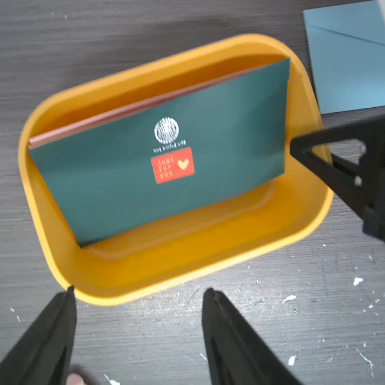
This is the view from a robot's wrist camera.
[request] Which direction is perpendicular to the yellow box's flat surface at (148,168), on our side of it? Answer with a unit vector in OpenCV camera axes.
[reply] [0.34, 0.54, -0.77]
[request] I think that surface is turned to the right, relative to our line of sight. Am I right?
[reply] Yep.
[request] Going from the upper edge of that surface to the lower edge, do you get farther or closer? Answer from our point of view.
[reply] Farther.
